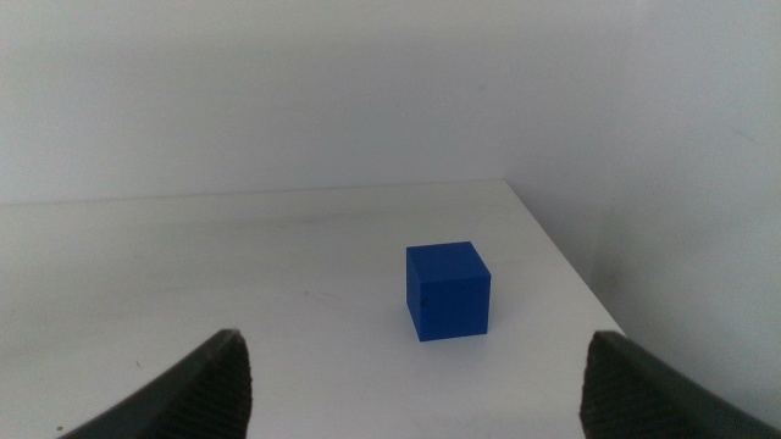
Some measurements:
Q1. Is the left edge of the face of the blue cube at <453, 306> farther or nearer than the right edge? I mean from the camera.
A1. nearer

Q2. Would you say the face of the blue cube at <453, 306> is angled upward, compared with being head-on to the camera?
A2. no

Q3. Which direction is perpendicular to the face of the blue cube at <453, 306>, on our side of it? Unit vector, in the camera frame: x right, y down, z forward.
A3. [0.15, 0.45, -0.88]

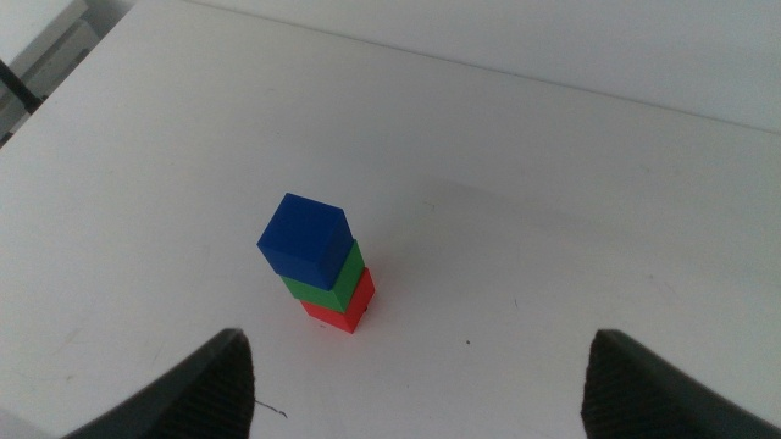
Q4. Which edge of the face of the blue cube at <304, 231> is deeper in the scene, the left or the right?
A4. the left edge

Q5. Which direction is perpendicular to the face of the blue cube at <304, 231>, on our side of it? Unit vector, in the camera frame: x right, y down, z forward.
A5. [-0.09, -0.43, -0.90]

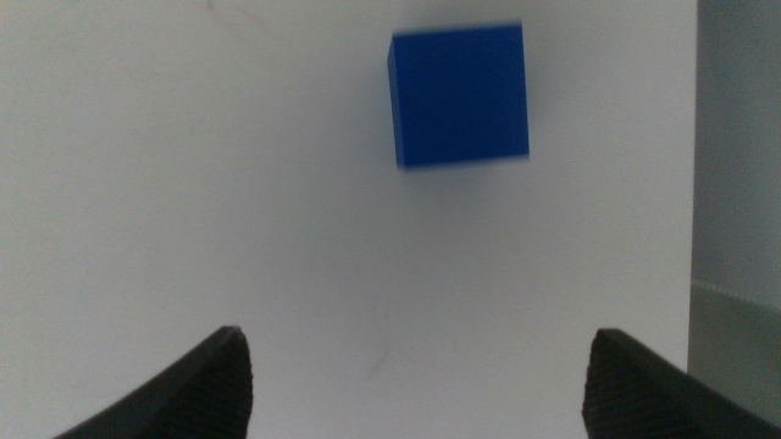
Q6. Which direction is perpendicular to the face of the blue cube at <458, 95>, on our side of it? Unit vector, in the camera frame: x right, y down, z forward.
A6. [0.04, 0.09, -1.00]

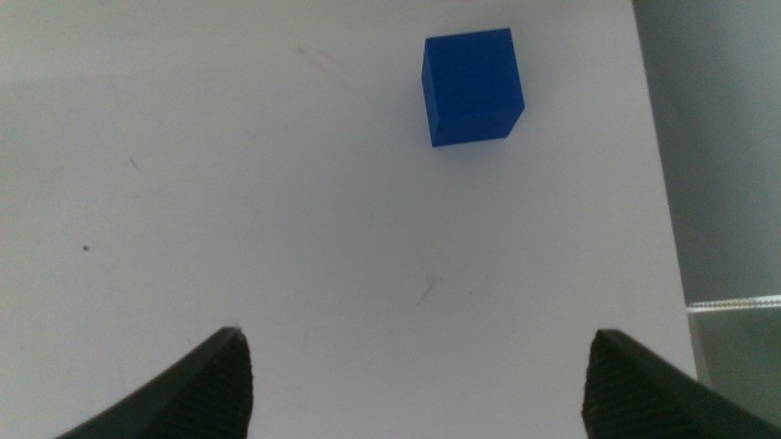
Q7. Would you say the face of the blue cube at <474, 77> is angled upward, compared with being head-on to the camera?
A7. yes

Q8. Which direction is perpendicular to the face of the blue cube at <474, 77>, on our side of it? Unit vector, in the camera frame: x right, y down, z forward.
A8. [-0.04, -0.21, -0.98]

